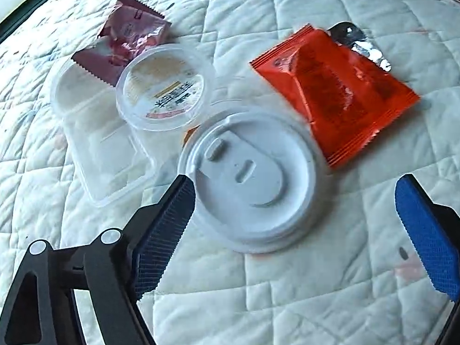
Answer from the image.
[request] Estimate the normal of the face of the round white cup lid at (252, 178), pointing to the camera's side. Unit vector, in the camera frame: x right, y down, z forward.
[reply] [-0.11, -0.11, -0.99]
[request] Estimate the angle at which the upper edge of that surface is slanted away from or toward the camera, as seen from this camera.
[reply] 5° away
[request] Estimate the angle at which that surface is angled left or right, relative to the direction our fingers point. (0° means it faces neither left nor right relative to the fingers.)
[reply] 6° right
